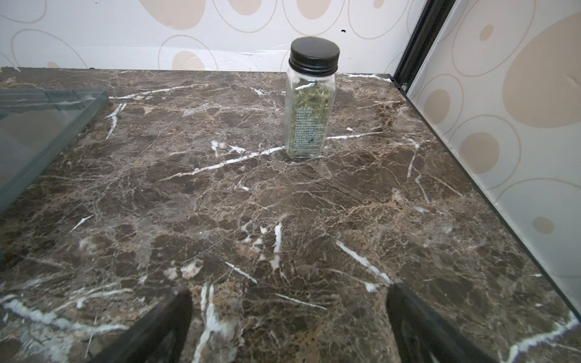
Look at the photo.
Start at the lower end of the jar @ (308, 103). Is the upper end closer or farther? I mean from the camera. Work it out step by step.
Ends: upper (316, 37); lower (301, 159)
Axis, lower to upper (right, down, forward): x=0.06, y=-0.67, z=-0.74
Result: closer
